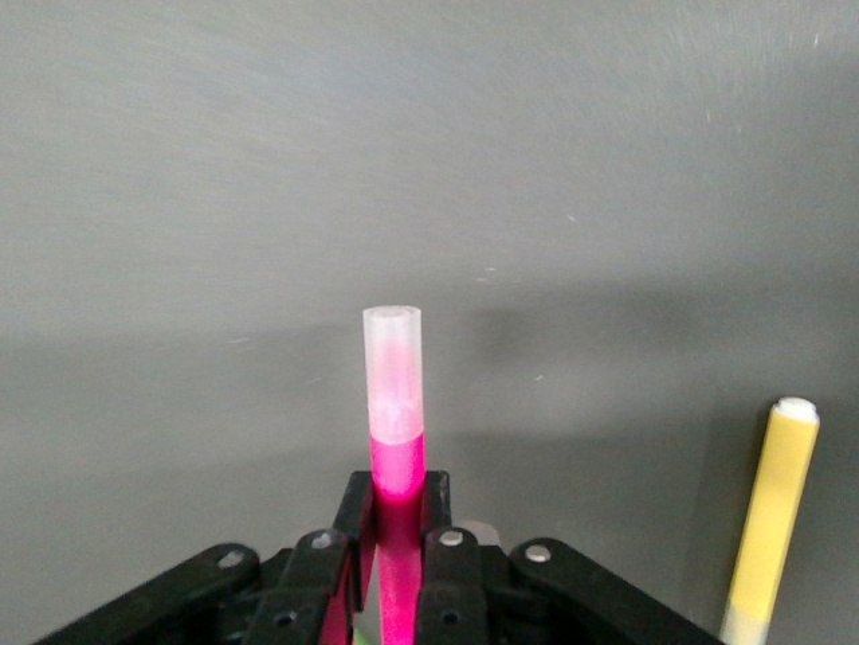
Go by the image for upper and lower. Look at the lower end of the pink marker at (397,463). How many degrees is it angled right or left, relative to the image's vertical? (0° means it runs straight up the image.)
right by 1 degree
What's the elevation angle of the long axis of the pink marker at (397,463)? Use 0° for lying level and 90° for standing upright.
3 degrees
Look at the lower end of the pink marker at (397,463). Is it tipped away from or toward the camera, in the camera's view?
away
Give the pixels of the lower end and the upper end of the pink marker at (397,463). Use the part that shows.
(401,644) and (394,306)
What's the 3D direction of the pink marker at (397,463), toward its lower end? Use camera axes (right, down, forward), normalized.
(0.00, 0.98, 0.19)
